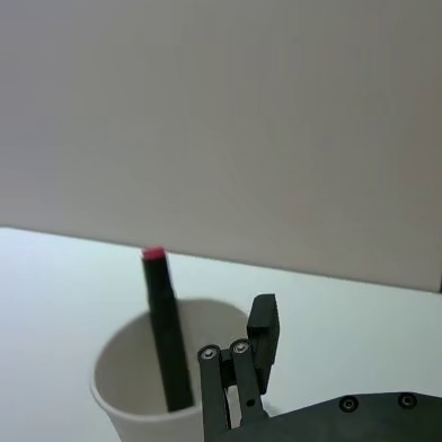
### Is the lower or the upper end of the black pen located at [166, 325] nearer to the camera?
upper

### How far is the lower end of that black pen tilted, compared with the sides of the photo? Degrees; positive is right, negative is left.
10

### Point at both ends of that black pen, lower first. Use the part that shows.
[181, 409] and [152, 248]

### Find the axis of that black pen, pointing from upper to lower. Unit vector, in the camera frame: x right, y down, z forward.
(0.17, 0.97, 0.16)

